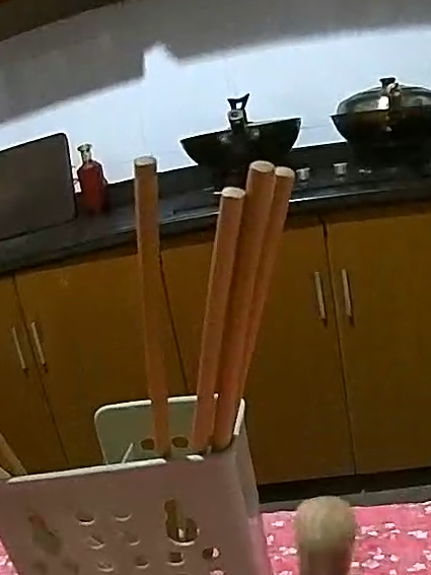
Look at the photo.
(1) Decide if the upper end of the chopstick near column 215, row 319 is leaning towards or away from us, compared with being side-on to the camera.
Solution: Towards.
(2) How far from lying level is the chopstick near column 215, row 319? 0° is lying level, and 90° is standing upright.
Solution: 60°.
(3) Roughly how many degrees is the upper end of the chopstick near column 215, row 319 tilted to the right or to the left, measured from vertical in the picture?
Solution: 8° right.
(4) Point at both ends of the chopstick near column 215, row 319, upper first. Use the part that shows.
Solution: column 235, row 187 and column 198, row 452
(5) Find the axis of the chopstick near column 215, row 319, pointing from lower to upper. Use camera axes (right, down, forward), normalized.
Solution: x=0.10, y=-0.80, z=-0.60
